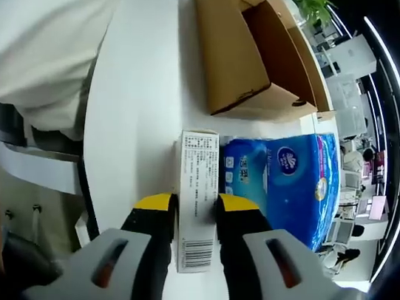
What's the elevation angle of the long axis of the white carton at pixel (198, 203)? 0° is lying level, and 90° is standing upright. 1 degree.
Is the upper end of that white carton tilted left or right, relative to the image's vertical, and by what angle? 2 degrees right.
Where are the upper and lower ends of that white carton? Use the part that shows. (200, 131) and (194, 273)
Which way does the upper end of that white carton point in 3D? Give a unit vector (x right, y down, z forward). x=0.02, y=-0.99, z=0.13
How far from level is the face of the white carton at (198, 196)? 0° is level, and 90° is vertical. 14 degrees.
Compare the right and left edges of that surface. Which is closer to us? Left.
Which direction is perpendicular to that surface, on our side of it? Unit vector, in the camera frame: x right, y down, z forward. x=0.28, y=-0.12, z=-0.95
